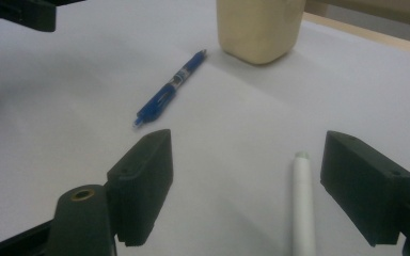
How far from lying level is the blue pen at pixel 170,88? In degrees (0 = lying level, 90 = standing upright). 0°
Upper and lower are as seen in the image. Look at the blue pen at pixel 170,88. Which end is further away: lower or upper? Upper
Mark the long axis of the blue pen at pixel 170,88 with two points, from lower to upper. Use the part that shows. 136,128 and 204,49
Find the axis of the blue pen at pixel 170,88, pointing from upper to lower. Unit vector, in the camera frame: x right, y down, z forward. [-0.39, 0.67, -0.63]
